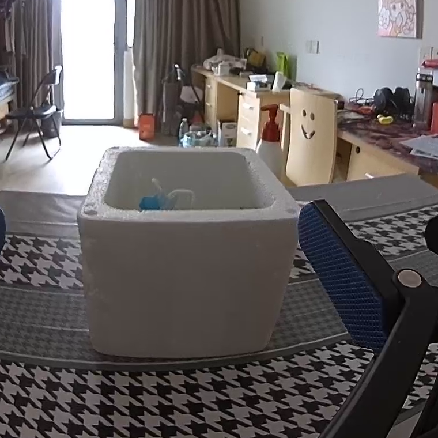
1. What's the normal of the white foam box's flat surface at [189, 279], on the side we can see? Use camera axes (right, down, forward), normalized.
x=0.18, y=0.49, z=-0.85
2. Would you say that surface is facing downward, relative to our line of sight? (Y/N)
Y
